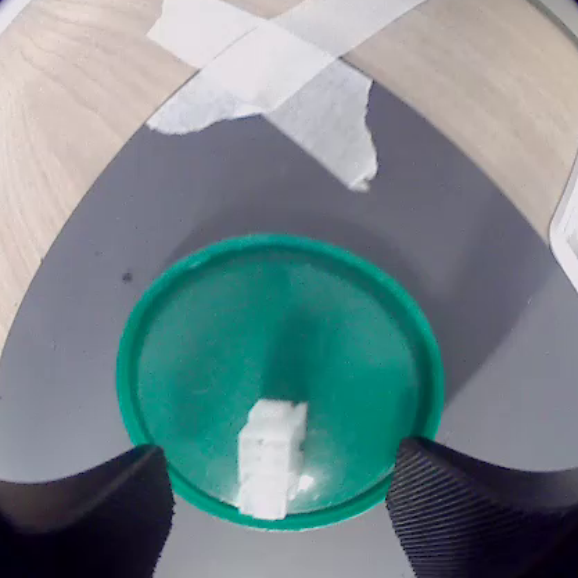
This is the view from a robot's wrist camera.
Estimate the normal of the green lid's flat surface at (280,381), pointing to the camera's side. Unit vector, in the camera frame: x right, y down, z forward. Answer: [-0.09, 0.00, -1.00]
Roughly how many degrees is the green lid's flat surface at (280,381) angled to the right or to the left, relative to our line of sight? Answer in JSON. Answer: {"direction": "left", "degrees": 7}
